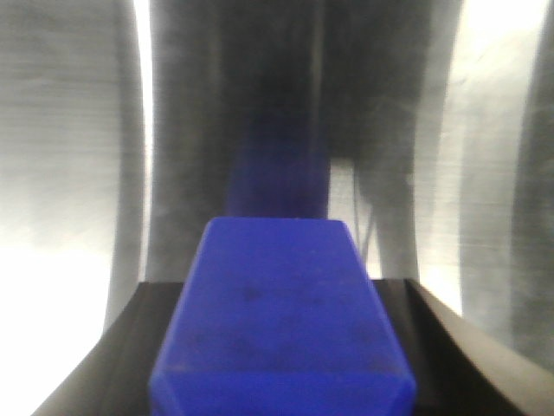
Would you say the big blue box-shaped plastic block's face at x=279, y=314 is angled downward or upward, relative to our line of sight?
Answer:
upward
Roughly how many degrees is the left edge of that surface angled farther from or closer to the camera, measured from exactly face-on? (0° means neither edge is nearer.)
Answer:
closer to the camera by 2°
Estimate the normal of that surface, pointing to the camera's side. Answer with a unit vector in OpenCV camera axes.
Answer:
(0.02, -0.90, -0.43)
